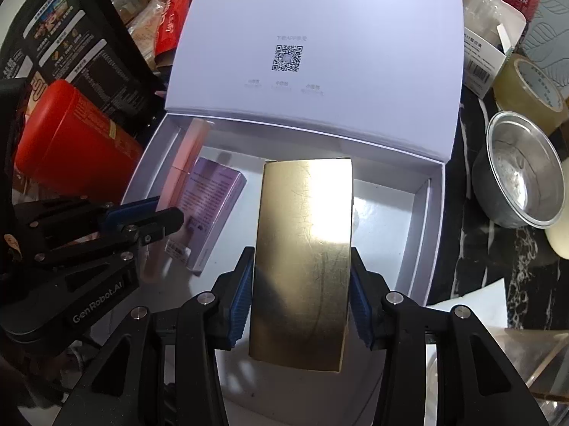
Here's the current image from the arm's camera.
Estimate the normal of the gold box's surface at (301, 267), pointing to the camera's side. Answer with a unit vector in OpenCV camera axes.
(-0.24, -0.21, -0.95)
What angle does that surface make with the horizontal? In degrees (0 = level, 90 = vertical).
3°.
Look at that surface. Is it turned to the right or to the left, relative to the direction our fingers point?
Left.
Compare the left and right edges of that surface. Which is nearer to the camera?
Right.
